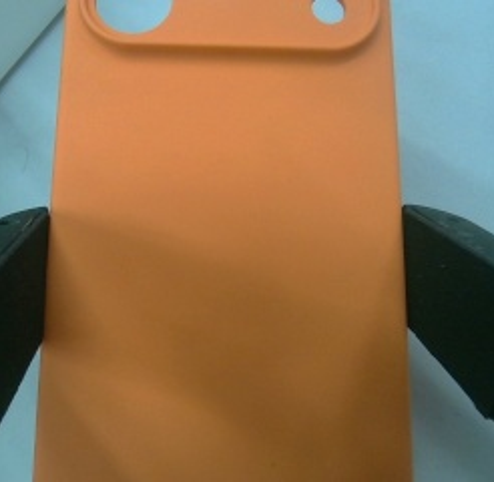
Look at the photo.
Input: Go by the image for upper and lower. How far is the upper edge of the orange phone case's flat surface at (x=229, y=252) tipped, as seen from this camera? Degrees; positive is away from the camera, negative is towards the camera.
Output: 3
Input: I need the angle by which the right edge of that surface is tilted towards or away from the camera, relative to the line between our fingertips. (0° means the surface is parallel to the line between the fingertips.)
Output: 1° towards the camera
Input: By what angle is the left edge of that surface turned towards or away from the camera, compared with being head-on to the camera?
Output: 4° towards the camera
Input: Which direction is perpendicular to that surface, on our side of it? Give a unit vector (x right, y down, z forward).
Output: (0.11, -0.08, -0.99)
